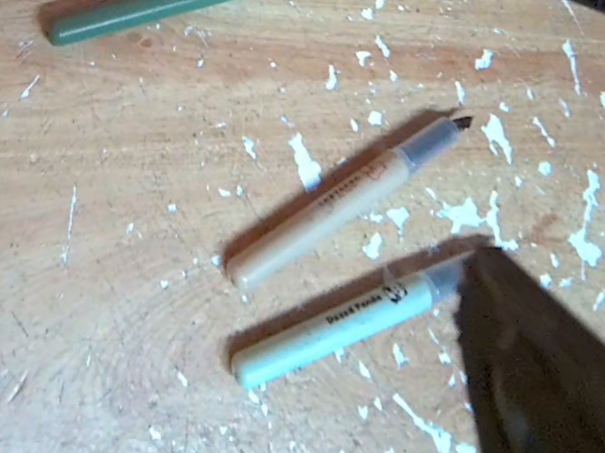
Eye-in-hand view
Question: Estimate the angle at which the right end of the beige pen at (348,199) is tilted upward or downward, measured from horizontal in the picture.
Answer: Up by 35 deg.

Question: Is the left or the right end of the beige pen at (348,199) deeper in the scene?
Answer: Right.

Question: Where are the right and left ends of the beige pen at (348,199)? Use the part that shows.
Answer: (468,115) and (230,281)

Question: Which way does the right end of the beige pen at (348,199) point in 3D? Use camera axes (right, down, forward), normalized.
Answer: [0.76, -0.49, 0.43]

